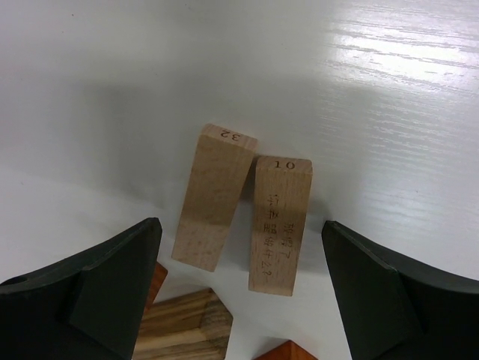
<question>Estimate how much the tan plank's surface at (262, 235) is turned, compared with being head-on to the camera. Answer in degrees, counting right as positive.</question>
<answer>-2</answer>
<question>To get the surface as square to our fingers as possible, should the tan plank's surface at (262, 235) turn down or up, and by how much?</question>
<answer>Turn it 22° down.</answer>
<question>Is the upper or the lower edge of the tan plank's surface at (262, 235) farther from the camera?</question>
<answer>The lower edge.</answer>
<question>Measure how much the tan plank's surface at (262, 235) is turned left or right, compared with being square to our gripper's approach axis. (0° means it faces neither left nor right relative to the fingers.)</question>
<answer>5° left.</answer>
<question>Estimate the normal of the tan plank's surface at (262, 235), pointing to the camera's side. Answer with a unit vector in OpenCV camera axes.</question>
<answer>[-0.09, 0.44, -0.89]</answer>
